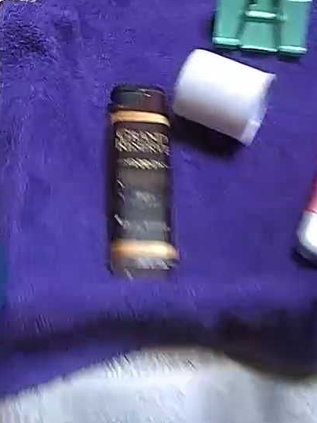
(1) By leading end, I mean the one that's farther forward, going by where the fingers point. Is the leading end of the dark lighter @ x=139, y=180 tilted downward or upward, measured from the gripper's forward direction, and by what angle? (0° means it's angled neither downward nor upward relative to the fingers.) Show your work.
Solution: Ends: upper x=137, y=84; lower x=142, y=276
Axis, lower to upper (right, down, forward): (-0.05, -0.91, 0.41)
Fingers: (0.03, -0.45, 0.89)
Result: 39 degrees upward
